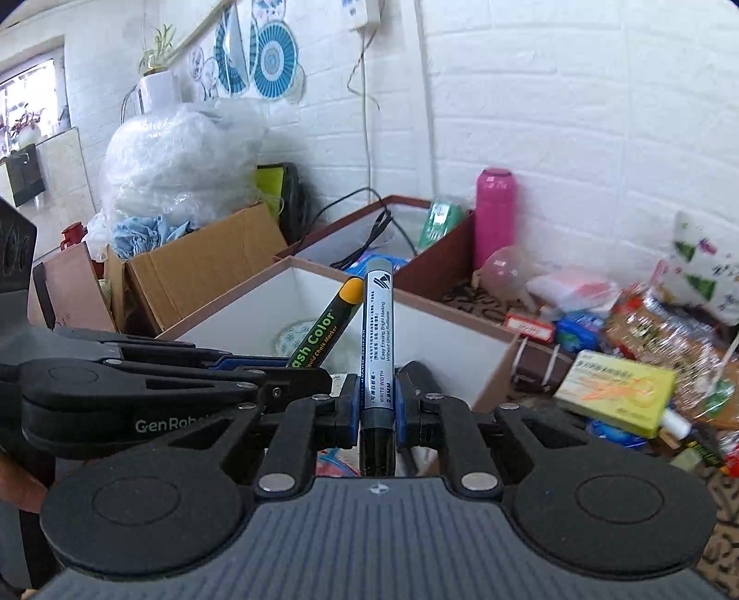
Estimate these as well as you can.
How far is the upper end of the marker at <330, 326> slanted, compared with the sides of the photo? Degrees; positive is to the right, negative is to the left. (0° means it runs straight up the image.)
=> 35
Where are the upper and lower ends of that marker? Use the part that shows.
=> <362, 279> and <298, 372>
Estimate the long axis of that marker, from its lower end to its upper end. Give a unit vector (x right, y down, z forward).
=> (0.57, -0.82, 0.10)
